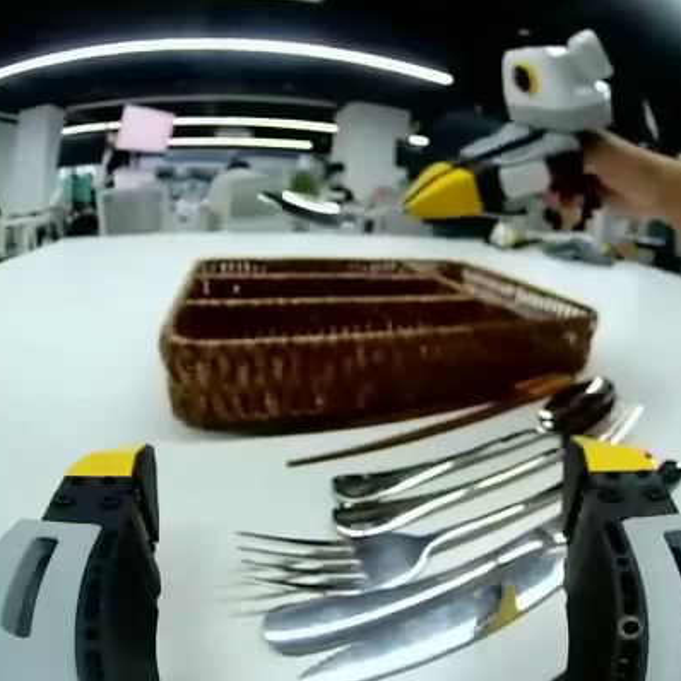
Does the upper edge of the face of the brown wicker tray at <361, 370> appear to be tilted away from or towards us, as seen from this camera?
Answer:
towards
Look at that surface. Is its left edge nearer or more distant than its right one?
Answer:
nearer
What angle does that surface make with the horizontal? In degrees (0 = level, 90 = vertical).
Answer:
87 degrees
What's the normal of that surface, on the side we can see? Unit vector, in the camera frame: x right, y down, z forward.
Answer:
[0.28, 0.33, -0.90]
